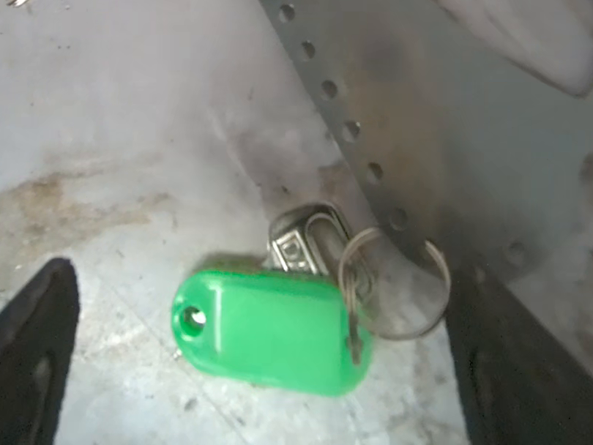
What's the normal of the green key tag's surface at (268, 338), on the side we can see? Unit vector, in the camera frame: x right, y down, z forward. [-0.20, 0.29, -0.94]
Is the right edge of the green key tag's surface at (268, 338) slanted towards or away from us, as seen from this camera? towards
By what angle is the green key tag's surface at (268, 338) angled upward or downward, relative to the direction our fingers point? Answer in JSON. {"direction": "up", "degrees": 32}
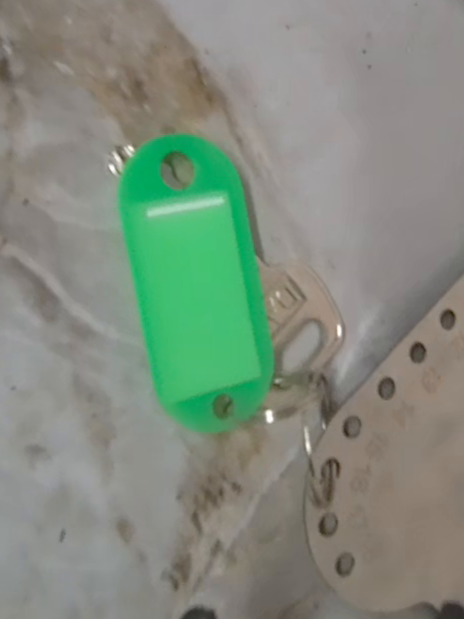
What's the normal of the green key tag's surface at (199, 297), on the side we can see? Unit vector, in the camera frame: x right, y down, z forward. [0.17, 0.06, -0.98]
